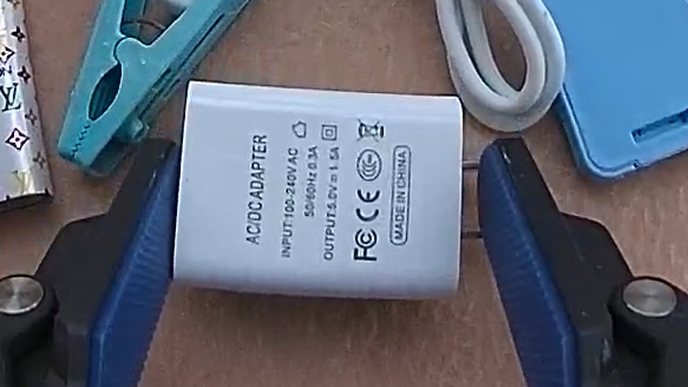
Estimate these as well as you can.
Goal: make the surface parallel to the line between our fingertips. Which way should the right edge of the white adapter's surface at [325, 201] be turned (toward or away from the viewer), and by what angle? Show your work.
Normal (right, down, forward): [0.05, -0.13, -0.99]
Line between the fingertips: [1.00, 0.00, 0.02]
Result: turn it toward the viewer by 2 degrees
